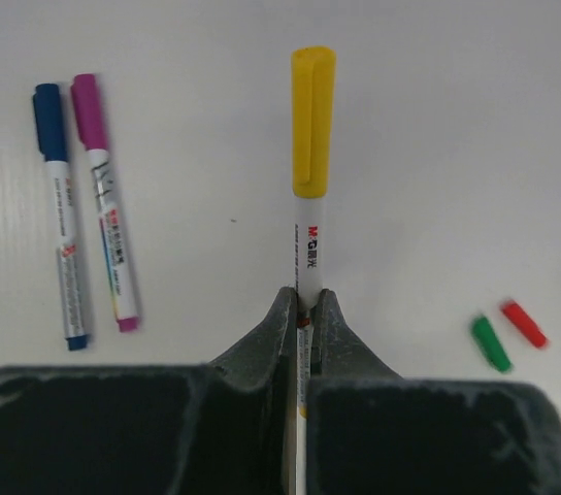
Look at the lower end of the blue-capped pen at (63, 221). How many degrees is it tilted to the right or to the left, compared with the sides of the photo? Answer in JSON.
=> {"direction": "right", "degrees": 7}
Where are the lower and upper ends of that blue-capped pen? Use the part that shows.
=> (79, 349) and (47, 83)
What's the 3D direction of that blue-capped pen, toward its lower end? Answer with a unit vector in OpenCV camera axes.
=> [0.13, 0.99, -0.04]
